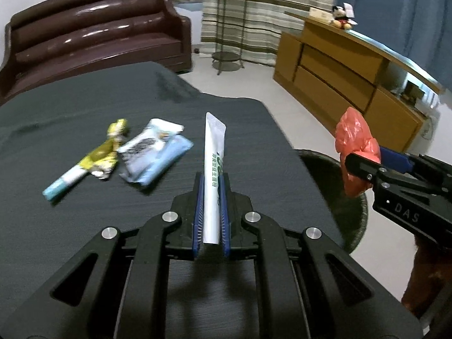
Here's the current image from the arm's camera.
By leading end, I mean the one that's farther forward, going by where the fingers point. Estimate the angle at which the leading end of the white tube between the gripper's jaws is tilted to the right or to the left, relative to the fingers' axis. 3° right
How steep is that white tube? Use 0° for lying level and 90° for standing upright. 1°
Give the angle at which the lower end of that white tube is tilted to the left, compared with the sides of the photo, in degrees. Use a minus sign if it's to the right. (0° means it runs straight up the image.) 2
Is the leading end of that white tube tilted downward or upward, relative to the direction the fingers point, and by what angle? 25° up
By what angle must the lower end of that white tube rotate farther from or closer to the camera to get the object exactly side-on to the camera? turn it 41° farther from the camera
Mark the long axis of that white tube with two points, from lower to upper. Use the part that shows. 210,243 and 215,112
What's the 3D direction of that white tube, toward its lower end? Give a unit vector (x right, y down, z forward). x=0.01, y=0.78, z=-0.62
